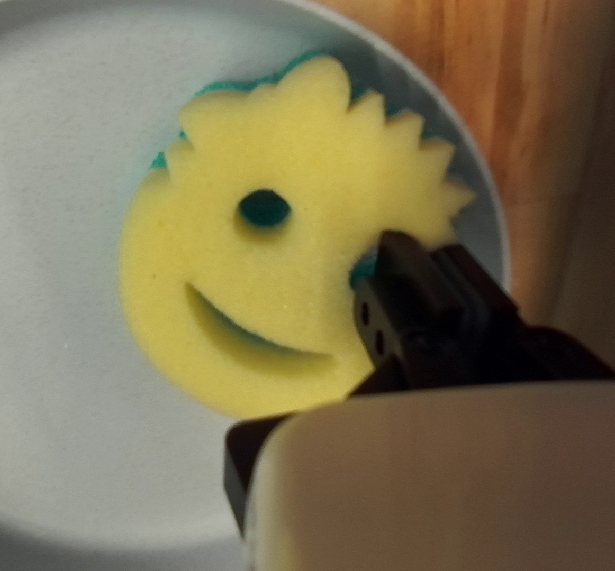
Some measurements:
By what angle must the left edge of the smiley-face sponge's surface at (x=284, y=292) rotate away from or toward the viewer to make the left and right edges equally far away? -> turn it away from the viewer by 2 deg
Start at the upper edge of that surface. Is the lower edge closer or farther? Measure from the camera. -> farther
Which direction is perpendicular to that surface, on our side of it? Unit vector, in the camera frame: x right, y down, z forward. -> x=0.08, y=0.34, z=-0.94
